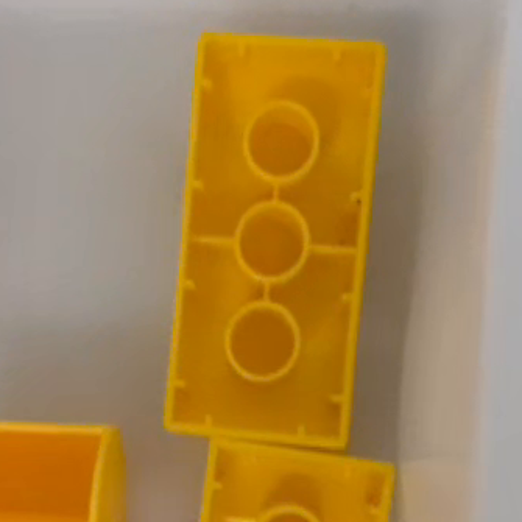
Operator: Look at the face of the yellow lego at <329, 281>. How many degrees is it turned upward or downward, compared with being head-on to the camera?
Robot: up by 6°
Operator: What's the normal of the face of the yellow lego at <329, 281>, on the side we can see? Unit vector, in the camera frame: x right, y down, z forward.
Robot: [-0.04, -0.13, -0.99]
